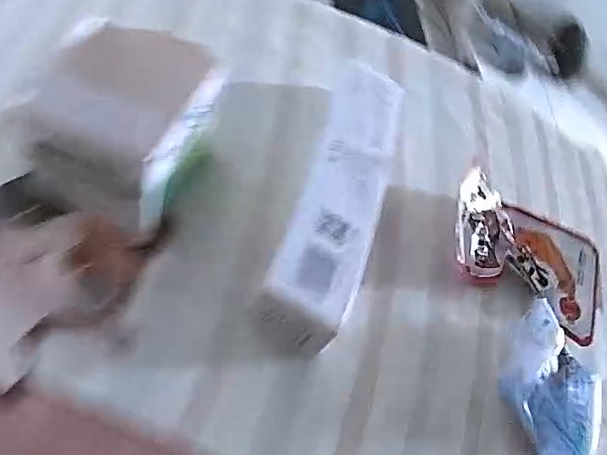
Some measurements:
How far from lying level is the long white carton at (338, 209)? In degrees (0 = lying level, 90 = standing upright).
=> 3°
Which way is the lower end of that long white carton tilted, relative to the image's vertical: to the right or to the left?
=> left
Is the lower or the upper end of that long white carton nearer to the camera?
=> lower
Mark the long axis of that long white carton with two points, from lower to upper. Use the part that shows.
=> (288, 347) and (373, 67)
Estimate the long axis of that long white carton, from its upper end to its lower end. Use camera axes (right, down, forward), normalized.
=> (-0.32, 0.74, -0.59)
